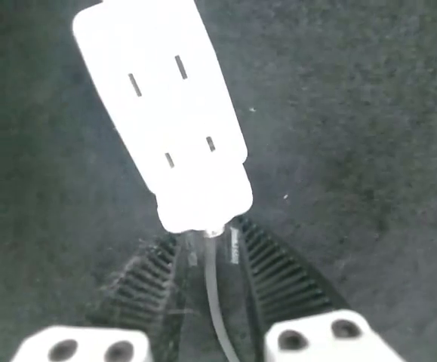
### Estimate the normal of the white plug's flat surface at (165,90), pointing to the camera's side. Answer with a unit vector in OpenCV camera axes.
x=0.12, y=0.38, z=-0.92

